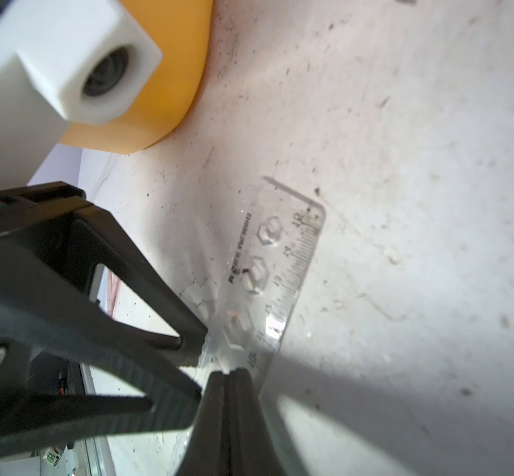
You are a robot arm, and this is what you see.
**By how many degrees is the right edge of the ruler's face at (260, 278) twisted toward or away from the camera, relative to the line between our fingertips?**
Toward the camera by 52°

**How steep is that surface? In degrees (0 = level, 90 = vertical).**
1°

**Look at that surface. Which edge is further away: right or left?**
The left edge

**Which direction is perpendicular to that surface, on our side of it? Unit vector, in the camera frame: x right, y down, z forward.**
[-0.72, -0.07, -0.69]

